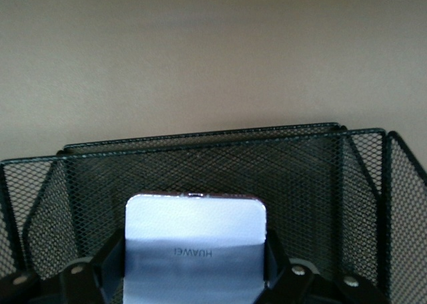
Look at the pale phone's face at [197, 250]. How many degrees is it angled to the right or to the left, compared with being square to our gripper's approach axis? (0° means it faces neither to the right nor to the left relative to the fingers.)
2 deg left

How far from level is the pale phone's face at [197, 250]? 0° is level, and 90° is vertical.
7 deg

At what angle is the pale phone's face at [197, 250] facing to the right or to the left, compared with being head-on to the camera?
5 deg left

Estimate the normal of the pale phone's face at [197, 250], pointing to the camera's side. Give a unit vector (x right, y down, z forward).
[-0.02, 0.02, -1.00]

